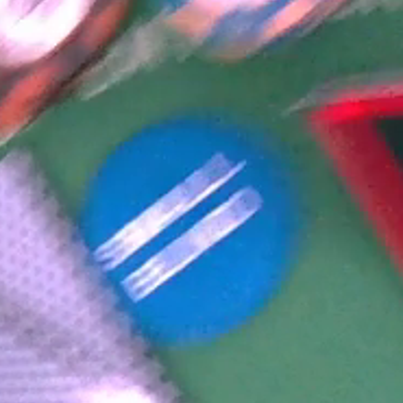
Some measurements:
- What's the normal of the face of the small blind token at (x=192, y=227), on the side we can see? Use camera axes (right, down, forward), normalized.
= x=-0.17, y=-0.16, z=-0.97
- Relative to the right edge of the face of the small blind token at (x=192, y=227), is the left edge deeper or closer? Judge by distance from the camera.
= deeper
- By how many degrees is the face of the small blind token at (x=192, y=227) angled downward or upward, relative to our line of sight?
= up by 7°
